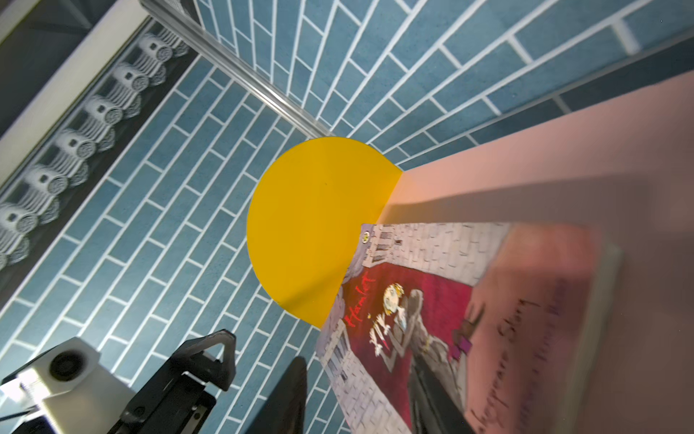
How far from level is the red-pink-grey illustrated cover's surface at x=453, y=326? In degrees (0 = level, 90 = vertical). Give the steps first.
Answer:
Normal (right, down, forward): x=-0.84, y=-0.46, z=-0.28
Up: x=-0.84, y=-0.47, z=-0.28
Result: 0 degrees
